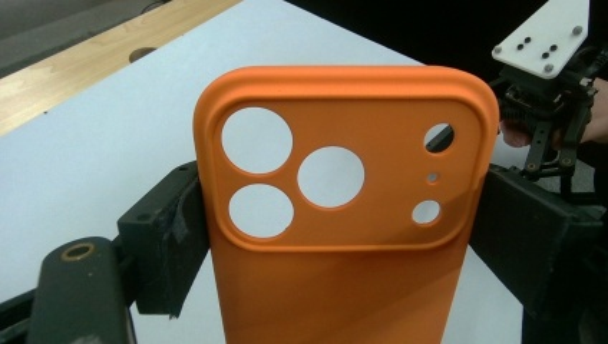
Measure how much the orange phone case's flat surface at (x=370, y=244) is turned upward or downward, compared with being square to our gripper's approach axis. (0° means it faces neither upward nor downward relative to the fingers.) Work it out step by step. Normal (right, down, forward): x=0.00, y=0.38, z=-0.92
Fingers: x=0.00, y=-0.30, z=0.95
Result: 5 deg downward
